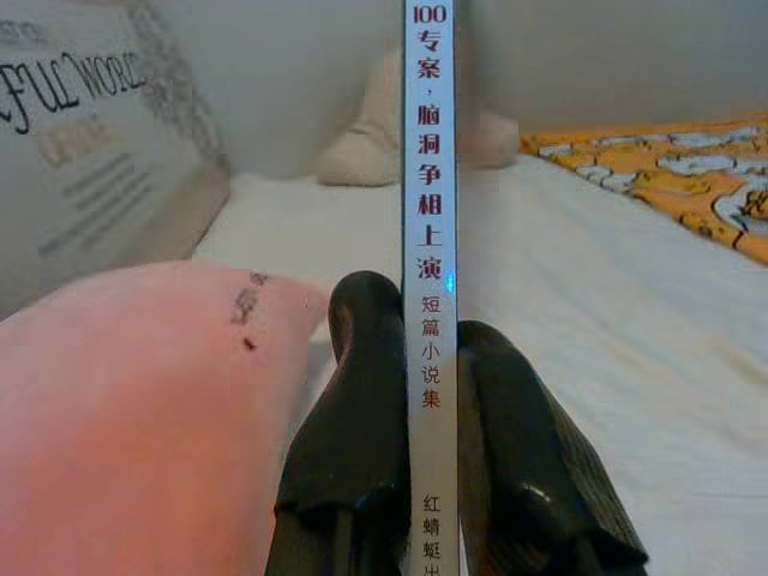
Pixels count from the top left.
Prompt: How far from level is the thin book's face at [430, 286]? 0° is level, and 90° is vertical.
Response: 56°

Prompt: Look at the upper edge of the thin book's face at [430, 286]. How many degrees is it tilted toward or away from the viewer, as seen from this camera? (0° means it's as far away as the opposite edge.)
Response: 7° away

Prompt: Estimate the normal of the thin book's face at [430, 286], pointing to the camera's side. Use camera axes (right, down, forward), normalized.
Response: x=-0.16, y=-0.11, z=-0.98

